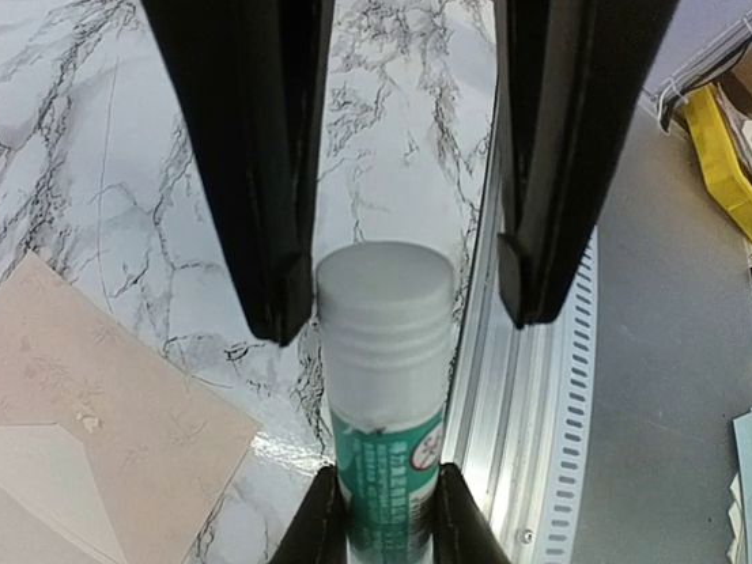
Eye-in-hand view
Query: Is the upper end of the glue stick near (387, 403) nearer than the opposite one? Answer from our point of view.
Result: Yes.
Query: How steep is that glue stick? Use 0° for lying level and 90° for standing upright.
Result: 42 degrees.
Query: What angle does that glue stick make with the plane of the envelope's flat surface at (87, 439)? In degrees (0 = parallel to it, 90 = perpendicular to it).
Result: 42 degrees.
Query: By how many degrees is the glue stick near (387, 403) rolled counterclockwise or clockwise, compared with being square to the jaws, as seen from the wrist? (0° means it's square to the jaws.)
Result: 0 degrees.
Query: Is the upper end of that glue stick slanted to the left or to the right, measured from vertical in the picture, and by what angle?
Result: Left by 2 degrees.
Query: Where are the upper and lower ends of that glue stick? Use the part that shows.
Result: (383, 242) and (392, 563)
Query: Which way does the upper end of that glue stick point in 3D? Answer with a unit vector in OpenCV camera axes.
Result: x=-0.03, y=-0.89, z=-0.45
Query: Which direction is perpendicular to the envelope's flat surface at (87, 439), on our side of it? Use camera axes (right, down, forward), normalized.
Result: x=0.37, y=-0.32, z=-0.87
